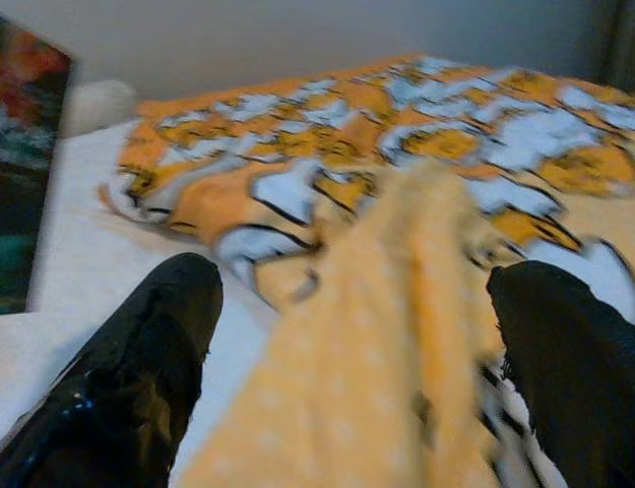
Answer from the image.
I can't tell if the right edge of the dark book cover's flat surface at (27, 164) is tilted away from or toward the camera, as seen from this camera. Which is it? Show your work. Normal (right, down, forward): x=0.86, y=0.18, z=-0.48
Result: away
